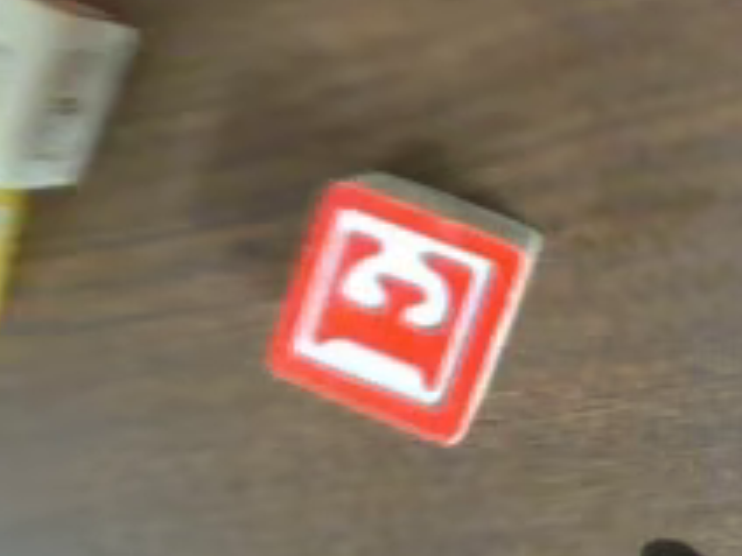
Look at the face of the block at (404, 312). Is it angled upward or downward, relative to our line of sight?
Down
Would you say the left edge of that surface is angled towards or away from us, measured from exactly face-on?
Away
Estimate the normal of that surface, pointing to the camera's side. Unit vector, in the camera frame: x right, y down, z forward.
(-0.20, 0.13, -0.97)
